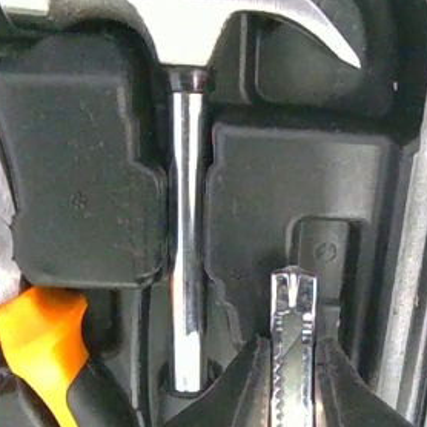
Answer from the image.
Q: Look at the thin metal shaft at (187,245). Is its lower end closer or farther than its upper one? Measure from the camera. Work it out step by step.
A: Ends: lower (186,395); upper (188,92)
Axis, upper to lower (right, down, forward): (-0.03, 0.93, 0.37)
Result: Farther.
